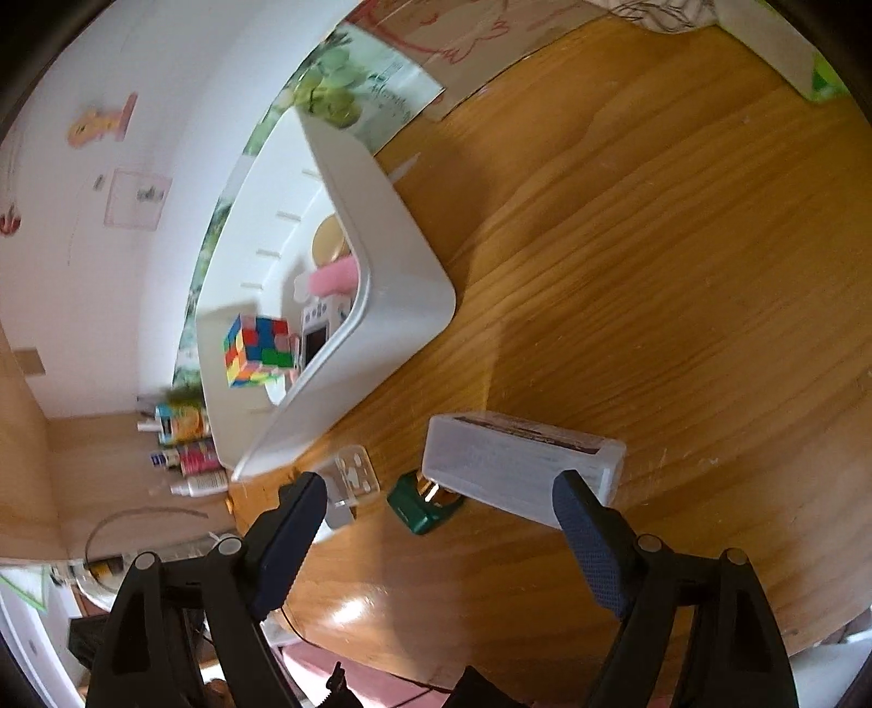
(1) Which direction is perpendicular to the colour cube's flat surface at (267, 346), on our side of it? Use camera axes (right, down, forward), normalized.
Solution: (0.77, -0.39, -0.50)
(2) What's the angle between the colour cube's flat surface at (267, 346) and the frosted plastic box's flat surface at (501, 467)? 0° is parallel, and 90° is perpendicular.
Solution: 89°
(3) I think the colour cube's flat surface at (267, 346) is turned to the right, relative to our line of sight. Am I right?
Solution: yes
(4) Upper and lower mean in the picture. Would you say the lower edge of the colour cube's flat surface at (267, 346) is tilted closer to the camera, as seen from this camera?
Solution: yes
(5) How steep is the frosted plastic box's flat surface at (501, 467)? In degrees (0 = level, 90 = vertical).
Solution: 10°
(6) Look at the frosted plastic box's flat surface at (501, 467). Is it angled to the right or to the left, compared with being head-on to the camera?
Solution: left
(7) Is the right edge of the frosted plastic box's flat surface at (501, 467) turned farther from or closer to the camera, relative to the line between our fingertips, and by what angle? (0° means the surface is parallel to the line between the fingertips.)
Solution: closer by 34°
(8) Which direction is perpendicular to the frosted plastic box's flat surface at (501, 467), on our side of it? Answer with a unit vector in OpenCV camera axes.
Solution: (-0.58, -0.17, -0.80)
